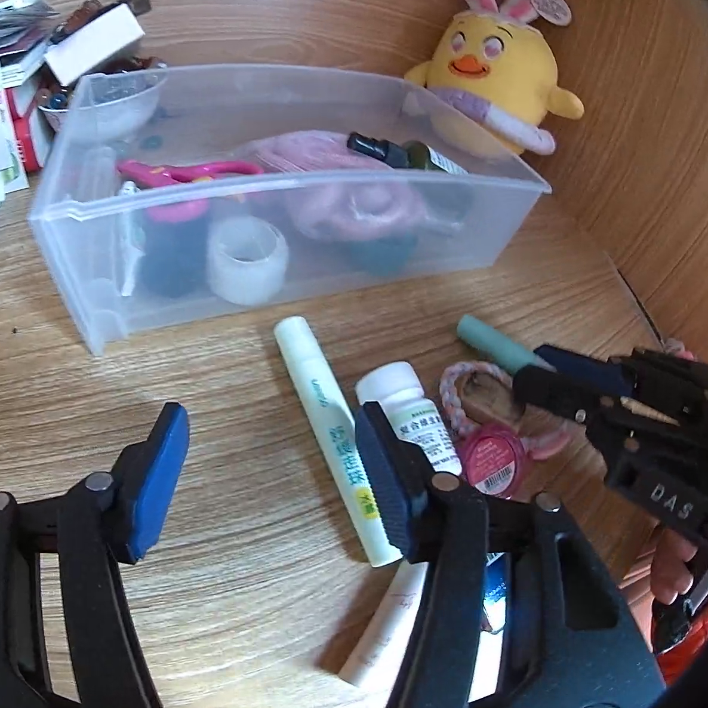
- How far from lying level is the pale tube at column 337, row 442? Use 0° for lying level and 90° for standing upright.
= 1 degree
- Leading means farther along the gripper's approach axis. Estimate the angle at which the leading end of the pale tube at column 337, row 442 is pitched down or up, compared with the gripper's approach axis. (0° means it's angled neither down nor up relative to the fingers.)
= Up by 40 degrees
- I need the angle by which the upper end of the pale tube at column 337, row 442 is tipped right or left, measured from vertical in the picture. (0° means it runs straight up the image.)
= Left by 21 degrees
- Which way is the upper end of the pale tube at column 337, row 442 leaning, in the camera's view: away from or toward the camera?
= Away from the camera
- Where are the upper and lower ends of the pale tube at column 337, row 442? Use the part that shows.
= column 289, row 317 and column 383, row 565
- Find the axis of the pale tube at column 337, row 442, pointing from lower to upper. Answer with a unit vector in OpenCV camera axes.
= (-0.39, -0.84, 0.39)
